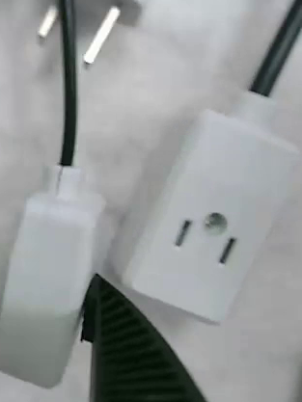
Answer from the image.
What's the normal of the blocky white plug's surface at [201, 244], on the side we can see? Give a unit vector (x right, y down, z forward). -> [0.32, 0.25, -0.91]
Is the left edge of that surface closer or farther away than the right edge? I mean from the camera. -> Closer
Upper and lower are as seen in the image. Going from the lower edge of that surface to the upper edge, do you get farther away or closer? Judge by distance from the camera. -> Closer
